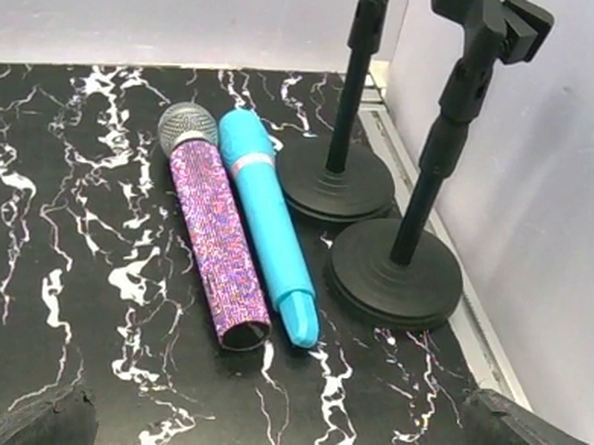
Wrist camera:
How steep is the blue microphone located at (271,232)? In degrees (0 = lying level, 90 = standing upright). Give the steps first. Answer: Ends: lower (311,346); upper (230,111)
Axis, upper to lower (right, down, forward): (0.27, 0.72, -0.63)
Up: (0.16, -0.73, -0.66)
Result: 4°
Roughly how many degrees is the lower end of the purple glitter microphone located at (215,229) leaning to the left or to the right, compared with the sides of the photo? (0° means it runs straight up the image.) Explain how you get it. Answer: Ends: lower (250,349); upper (179,103)
Result: 16° to the right
